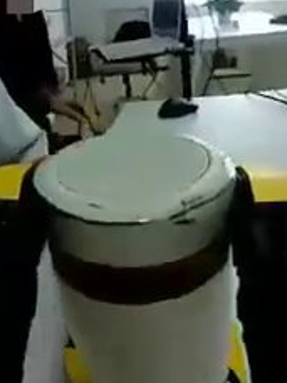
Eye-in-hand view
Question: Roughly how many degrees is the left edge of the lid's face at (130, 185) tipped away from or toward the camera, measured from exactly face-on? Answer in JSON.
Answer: {"direction": "away", "degrees": 7}

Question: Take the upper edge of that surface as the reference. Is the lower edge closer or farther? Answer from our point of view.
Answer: closer

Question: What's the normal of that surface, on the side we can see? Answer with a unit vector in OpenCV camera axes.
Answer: [-0.05, -0.82, -0.56]

